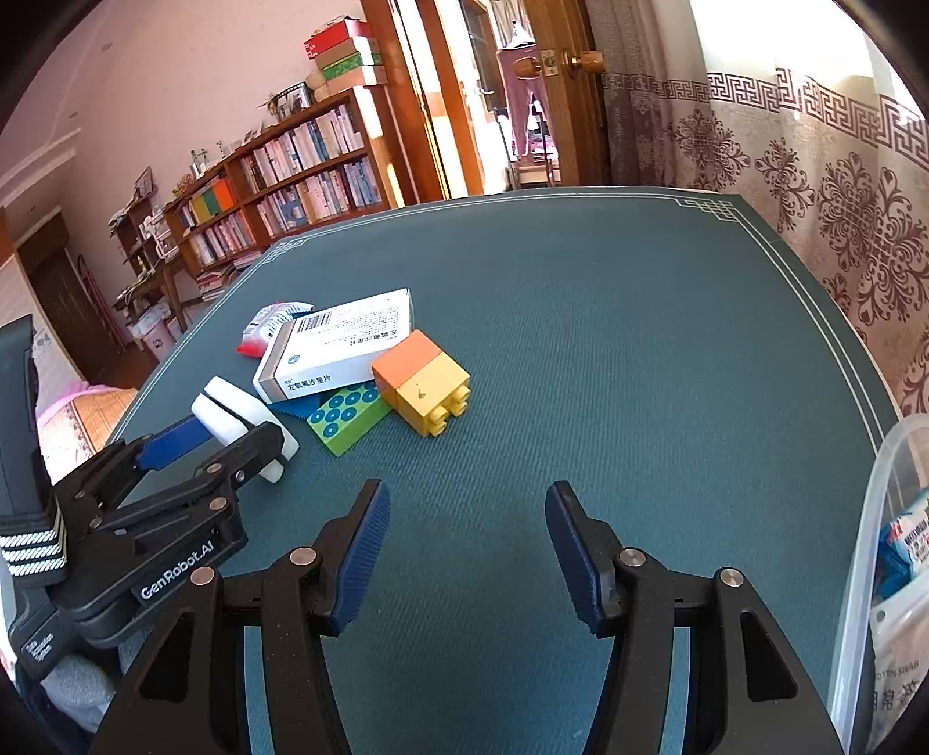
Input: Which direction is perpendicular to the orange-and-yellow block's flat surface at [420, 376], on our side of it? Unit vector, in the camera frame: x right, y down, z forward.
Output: x=0.07, y=-0.46, z=-0.88
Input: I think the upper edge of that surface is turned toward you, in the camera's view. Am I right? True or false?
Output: False
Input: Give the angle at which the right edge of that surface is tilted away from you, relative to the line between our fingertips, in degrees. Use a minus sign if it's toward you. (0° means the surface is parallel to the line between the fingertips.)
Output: 4
